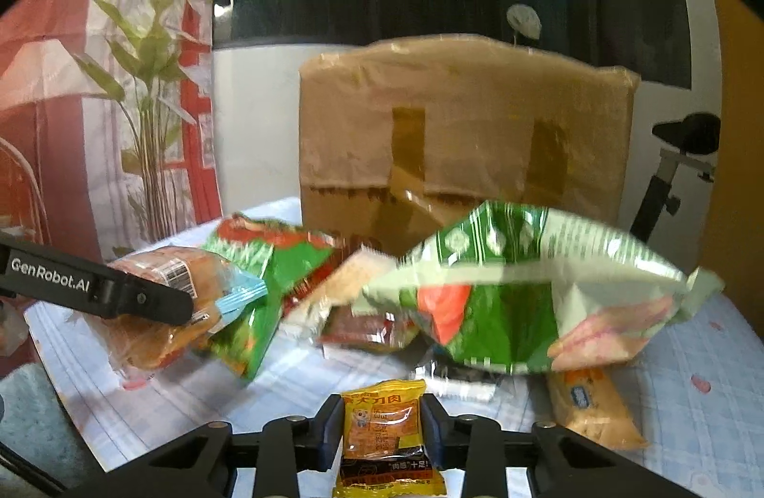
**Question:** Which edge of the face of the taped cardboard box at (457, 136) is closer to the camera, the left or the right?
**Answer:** right

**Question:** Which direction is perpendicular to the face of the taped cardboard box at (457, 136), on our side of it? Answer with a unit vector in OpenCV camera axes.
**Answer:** x=-0.48, y=0.30, z=-0.83

